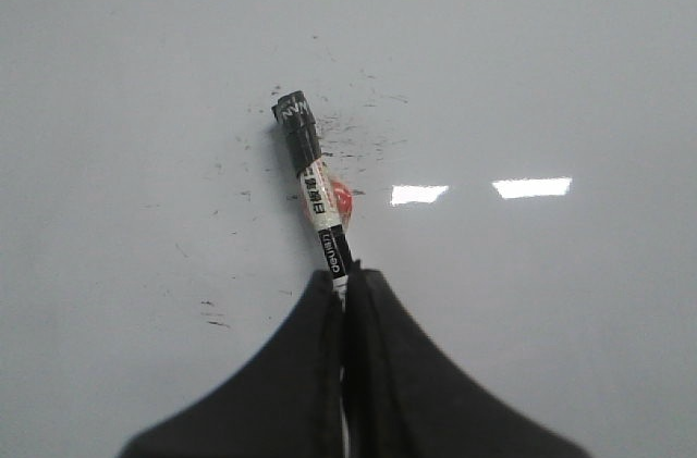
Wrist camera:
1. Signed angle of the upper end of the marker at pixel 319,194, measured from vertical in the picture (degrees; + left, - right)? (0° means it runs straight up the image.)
18
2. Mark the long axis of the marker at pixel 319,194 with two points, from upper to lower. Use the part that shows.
286,94 and 351,294
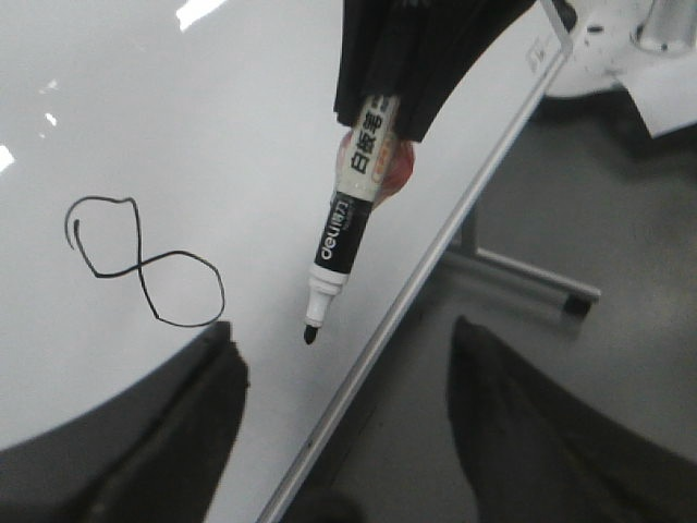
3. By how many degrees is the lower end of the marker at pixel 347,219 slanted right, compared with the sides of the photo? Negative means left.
-18
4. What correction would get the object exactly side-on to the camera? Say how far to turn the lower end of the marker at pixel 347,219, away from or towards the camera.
Turn it 8 degrees towards the camera
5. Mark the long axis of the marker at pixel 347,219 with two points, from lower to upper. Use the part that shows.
306,343 and 388,93
